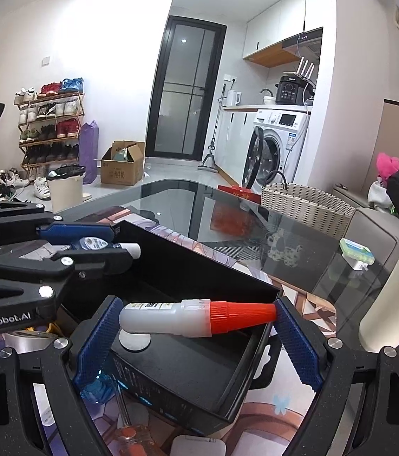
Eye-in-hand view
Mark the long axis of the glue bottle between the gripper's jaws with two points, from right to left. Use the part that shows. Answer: [275, 312] and [119, 318]
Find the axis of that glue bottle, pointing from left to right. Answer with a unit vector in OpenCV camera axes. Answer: (1.00, -0.04, 0.02)
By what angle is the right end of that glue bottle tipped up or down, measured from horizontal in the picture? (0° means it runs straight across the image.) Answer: 2 degrees up.
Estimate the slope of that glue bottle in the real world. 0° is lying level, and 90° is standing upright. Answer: 11 degrees.
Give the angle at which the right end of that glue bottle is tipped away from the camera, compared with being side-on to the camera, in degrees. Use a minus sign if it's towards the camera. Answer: 0
